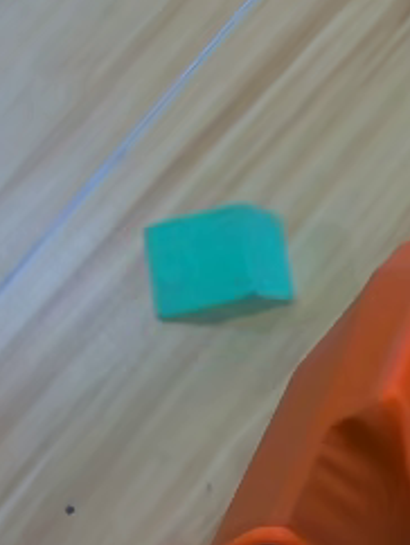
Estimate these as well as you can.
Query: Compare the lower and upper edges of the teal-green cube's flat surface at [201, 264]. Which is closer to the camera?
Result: Lower
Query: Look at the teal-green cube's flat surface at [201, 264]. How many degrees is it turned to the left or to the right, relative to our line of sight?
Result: 27° left
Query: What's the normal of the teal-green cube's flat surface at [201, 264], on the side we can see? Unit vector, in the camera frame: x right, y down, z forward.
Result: (-0.45, -0.12, -0.88)
